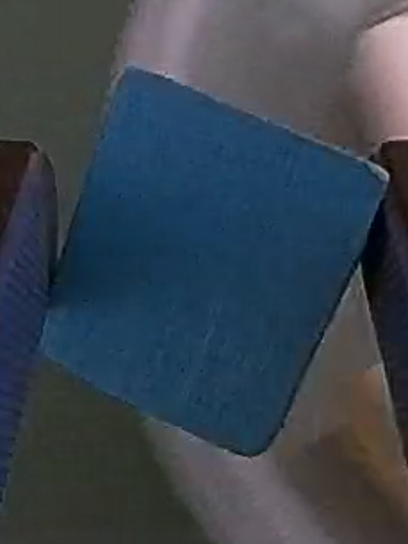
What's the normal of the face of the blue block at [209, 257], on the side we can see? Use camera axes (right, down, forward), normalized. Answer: x=-0.30, y=0.37, z=-0.88
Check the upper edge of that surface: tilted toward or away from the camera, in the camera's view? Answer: Toward
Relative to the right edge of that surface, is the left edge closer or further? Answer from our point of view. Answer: Further
